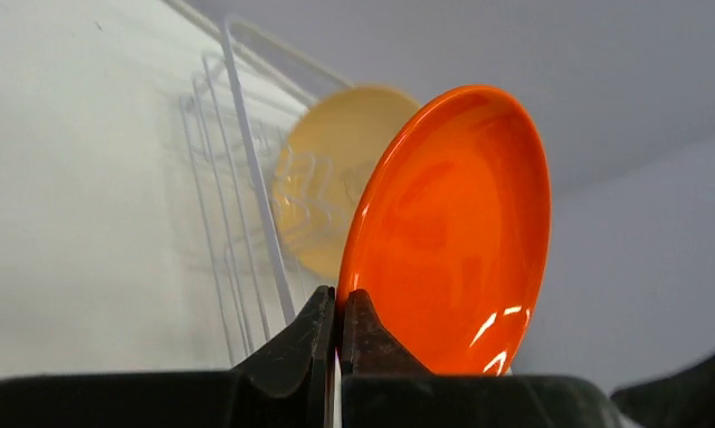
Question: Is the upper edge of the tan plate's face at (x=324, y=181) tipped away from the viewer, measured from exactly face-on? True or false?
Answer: True.

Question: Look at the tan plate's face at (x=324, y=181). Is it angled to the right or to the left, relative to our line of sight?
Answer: Left.

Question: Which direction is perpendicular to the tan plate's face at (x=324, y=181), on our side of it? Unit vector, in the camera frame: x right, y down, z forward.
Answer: (-0.41, -0.17, -0.90)

